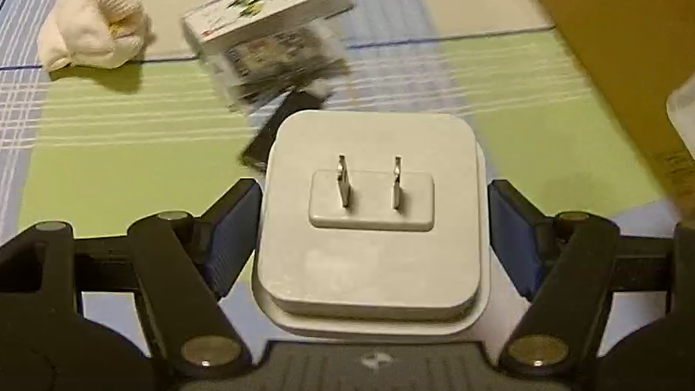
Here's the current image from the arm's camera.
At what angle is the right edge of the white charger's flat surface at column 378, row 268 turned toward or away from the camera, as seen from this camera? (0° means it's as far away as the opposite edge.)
1 degree toward
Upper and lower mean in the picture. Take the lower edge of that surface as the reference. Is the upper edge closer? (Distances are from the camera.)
no
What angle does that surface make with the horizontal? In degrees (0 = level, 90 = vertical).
10 degrees
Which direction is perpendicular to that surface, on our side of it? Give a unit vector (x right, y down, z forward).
x=-0.07, y=-0.44, z=-0.90
